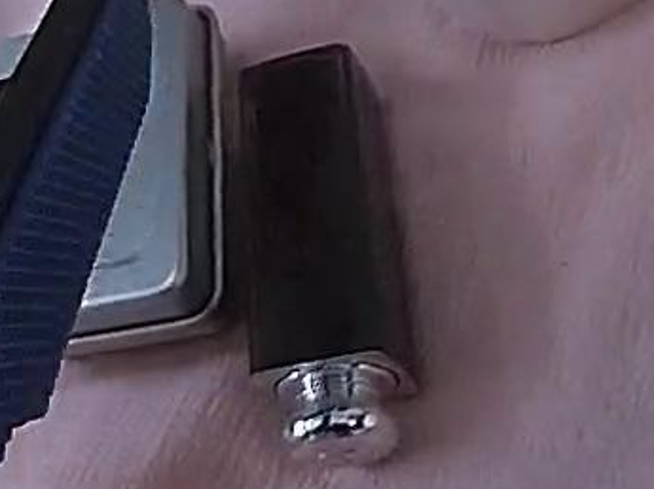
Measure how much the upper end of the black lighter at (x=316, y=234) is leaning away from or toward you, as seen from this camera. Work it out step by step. Ends: upper (x=299, y=48); lower (x=335, y=419)
Axis, lower to upper (right, down, forward): [-0.08, -0.89, 0.44]
Result: Away by 28°.
